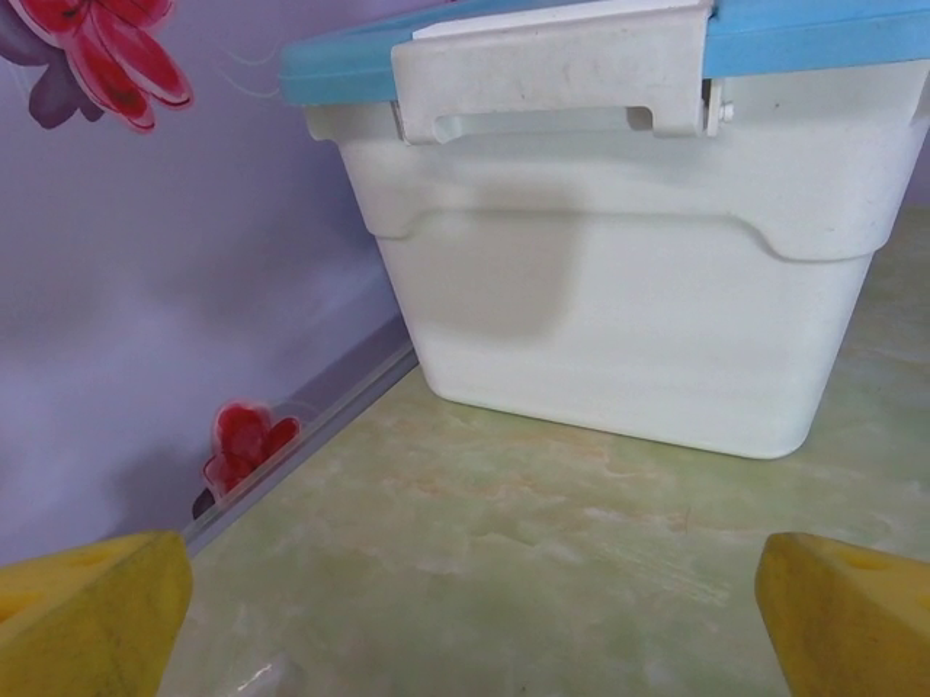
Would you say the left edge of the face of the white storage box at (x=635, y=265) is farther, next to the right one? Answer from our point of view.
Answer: Yes.
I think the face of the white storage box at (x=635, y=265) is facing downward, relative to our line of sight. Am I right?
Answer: Yes.
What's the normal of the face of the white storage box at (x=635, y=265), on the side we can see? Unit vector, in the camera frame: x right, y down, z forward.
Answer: (-0.41, 0.63, -0.65)
